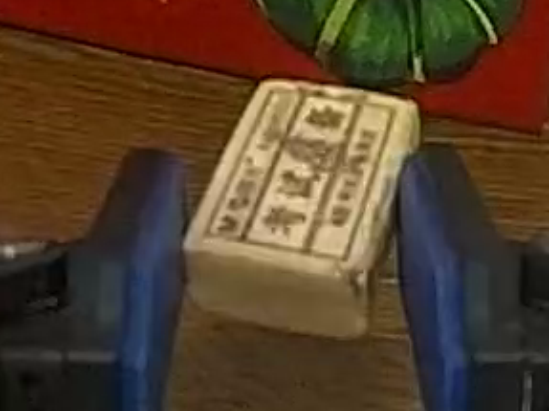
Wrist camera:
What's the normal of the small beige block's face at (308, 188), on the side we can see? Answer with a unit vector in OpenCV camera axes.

[0.02, -0.76, -0.65]

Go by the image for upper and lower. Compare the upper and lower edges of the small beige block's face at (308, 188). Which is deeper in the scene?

Upper.

